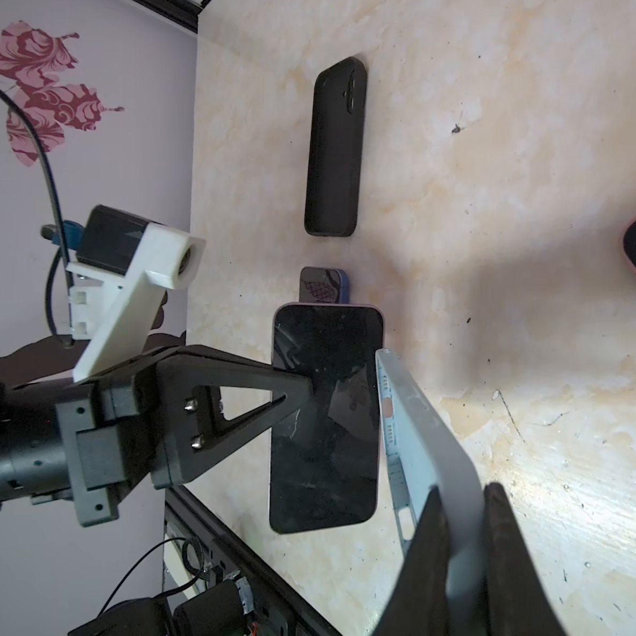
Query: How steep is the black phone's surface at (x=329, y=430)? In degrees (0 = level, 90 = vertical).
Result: 49°
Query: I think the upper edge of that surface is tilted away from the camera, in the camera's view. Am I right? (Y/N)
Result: N
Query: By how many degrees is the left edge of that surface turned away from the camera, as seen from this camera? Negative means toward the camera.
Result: 7
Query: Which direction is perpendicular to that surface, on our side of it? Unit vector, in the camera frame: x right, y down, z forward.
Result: (-0.16, 0.09, -0.98)
